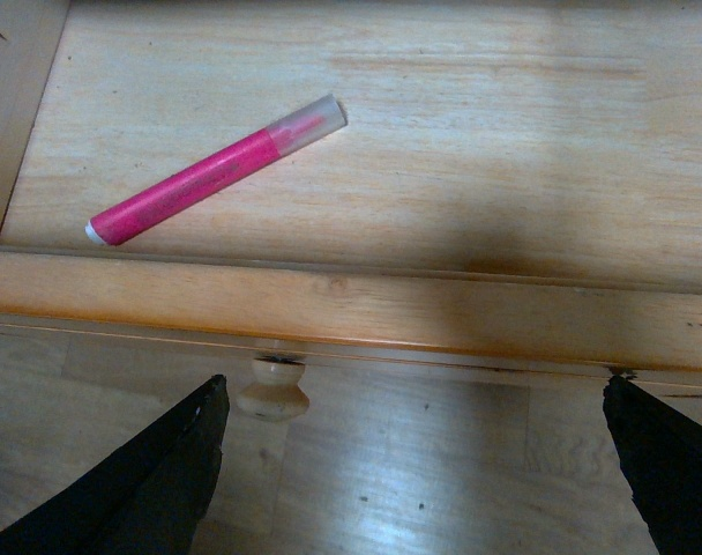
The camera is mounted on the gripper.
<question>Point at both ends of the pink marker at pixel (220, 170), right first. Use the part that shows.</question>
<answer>(340, 108) and (90, 239)</answer>
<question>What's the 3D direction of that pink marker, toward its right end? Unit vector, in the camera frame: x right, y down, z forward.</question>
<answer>[0.87, -0.48, 0.04]</answer>
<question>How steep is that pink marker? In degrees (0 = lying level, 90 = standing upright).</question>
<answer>3°.</answer>
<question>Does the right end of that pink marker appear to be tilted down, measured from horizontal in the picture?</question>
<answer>No.</answer>
